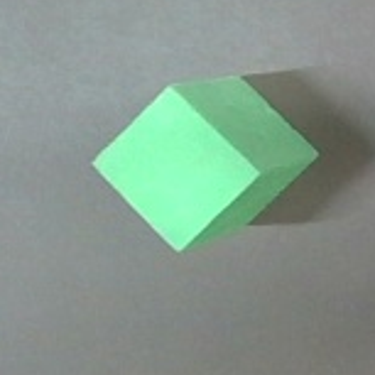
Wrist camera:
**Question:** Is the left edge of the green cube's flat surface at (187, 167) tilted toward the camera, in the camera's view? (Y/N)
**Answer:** N

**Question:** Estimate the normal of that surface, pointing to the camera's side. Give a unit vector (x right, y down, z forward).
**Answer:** x=-0.54, y=0.17, z=-0.83

